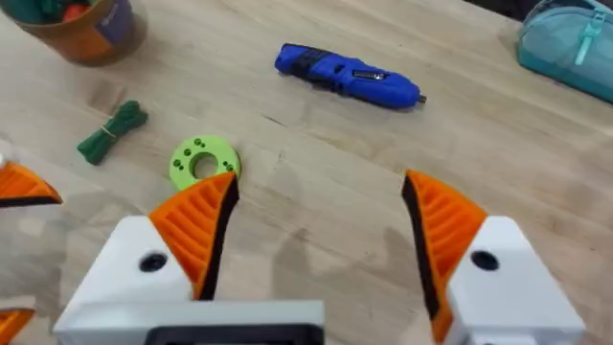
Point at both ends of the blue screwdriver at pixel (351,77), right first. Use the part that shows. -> (425,102) and (277,53)
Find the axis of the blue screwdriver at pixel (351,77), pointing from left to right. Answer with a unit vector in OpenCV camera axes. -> (0.93, 0.34, -0.13)
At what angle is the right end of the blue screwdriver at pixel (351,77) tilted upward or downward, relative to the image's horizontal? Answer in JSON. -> {"direction": "down", "degrees": 18}
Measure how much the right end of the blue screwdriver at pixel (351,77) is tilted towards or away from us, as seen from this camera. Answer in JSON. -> {"direction": "towards", "degrees": 6}
